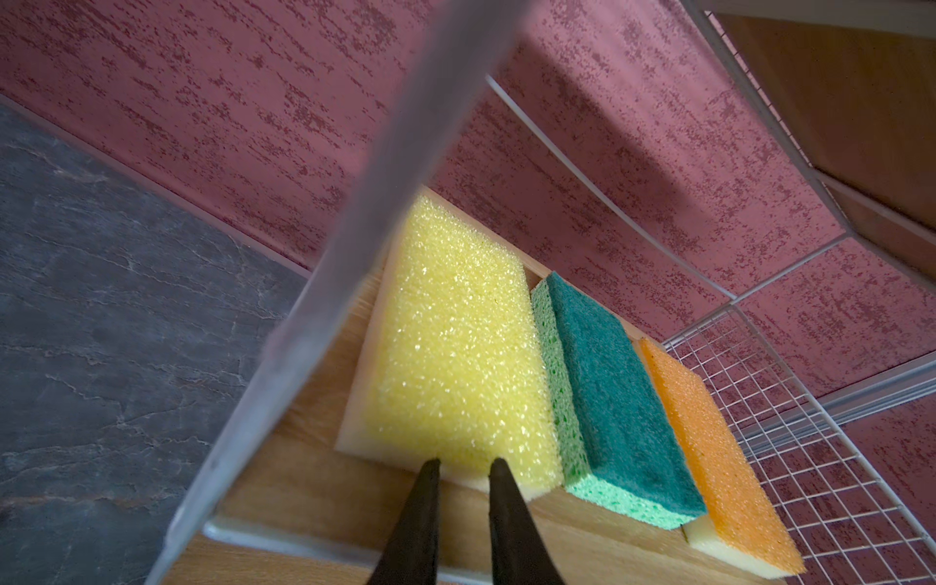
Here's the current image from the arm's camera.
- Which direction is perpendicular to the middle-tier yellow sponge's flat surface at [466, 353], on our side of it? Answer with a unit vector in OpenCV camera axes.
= (0.55, -0.59, -0.60)
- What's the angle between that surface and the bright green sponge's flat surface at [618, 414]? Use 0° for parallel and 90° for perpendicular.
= 3 deg
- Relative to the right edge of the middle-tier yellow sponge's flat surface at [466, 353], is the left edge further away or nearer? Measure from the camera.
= nearer
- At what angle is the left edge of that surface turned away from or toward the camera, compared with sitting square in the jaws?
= toward by 32 deg
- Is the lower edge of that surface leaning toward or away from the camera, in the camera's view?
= toward
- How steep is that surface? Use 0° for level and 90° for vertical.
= 4 deg
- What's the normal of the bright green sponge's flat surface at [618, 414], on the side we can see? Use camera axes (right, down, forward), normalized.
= (0.58, -0.60, -0.55)
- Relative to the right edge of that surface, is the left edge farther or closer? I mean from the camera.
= closer
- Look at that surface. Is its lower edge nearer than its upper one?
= yes
